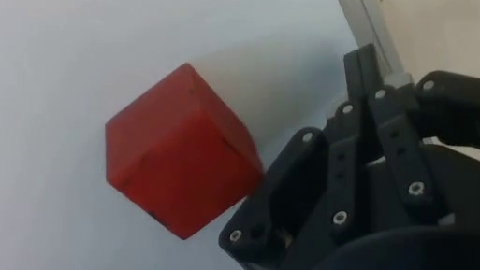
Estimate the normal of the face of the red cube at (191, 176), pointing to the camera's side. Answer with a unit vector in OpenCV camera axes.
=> (0.19, 0.50, -0.84)
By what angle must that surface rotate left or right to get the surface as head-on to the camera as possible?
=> turn it left by 9 degrees
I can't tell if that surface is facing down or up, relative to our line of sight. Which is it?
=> down
